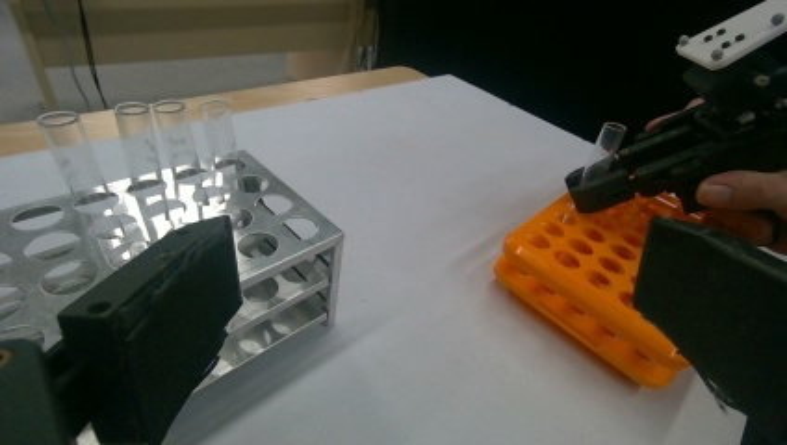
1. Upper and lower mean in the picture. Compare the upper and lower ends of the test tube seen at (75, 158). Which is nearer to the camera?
The upper end.
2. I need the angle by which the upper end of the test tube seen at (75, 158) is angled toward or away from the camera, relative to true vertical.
5 degrees toward the camera.
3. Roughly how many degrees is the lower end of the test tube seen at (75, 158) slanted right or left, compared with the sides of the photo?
23 degrees right.
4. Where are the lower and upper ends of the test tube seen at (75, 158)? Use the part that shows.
(93, 201) and (55, 111)
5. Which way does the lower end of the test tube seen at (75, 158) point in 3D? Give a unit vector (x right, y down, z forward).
[-0.19, 0.72, 0.67]
